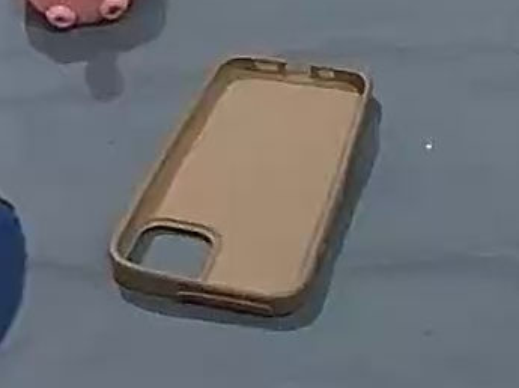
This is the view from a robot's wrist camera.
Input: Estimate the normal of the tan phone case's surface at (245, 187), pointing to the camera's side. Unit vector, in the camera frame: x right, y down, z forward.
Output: [-0.07, -0.75, -0.66]
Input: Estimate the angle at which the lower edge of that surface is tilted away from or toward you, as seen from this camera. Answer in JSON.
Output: {"direction": "toward", "degrees": 49}
